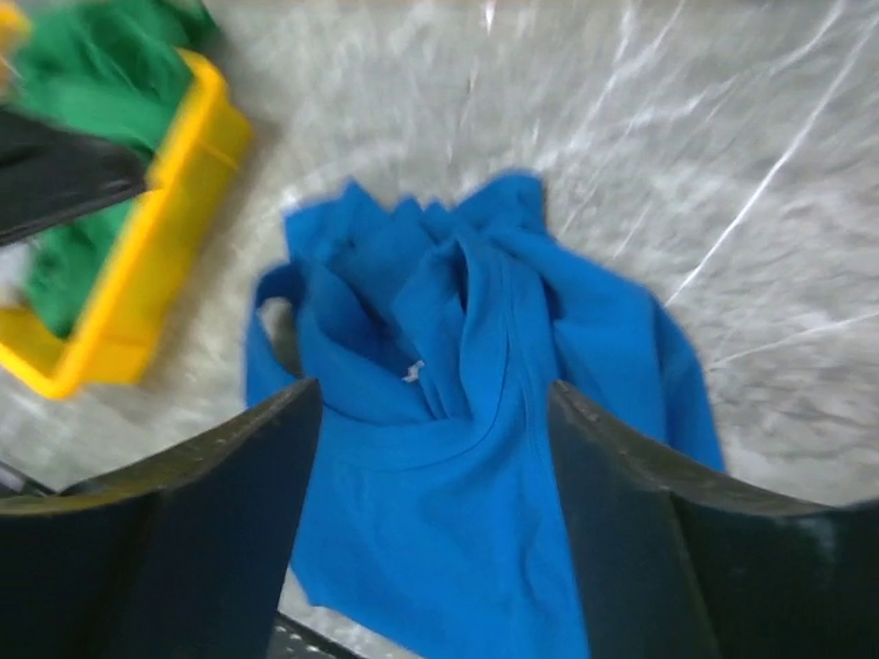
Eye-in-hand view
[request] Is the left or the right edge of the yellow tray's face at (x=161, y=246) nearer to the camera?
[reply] left
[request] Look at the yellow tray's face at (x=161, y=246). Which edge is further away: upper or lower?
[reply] lower
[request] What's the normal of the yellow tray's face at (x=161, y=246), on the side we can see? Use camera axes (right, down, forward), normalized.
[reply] (0.90, 0.40, -0.19)
